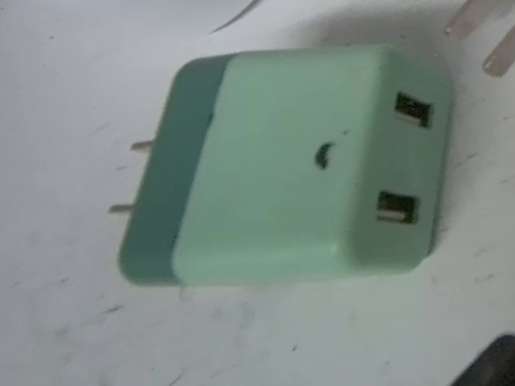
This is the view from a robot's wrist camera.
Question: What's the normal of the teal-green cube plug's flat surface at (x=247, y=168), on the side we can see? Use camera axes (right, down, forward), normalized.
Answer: x=-0.67, y=-0.16, z=-0.73

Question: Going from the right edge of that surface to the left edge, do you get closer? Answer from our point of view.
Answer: no

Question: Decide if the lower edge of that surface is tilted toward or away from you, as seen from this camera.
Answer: toward me

